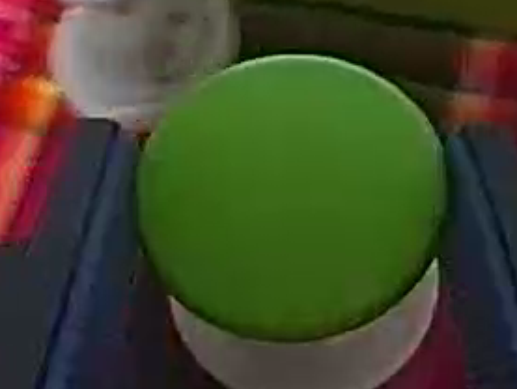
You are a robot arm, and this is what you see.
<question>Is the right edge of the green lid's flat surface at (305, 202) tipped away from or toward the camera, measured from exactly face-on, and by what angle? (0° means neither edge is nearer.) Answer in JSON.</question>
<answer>{"direction": "toward", "degrees": 5}</answer>
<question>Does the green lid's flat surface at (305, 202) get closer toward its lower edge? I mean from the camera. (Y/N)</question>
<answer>Y</answer>
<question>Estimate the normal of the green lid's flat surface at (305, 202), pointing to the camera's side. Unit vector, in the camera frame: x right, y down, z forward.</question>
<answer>x=-0.11, y=-0.41, z=-0.91</answer>
